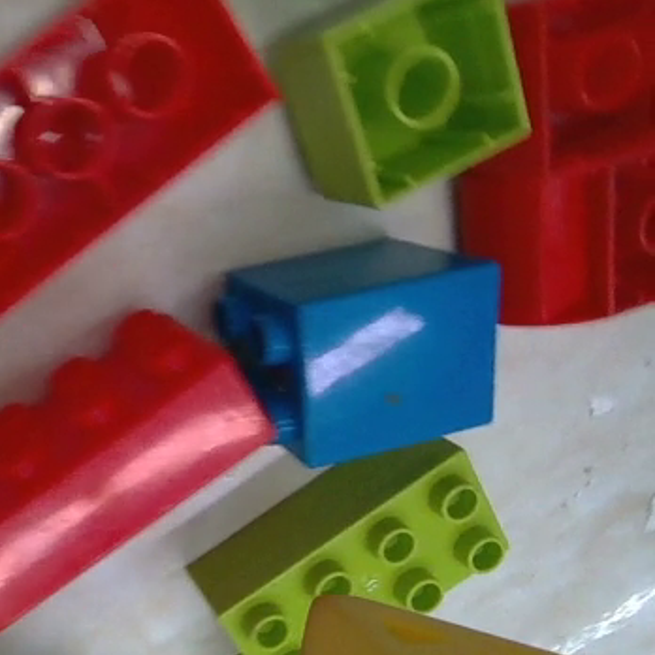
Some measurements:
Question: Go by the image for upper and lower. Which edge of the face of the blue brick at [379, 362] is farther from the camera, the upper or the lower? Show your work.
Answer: Normal (right, down, forward): x=0.50, y=0.26, z=-0.83
Result: Lower

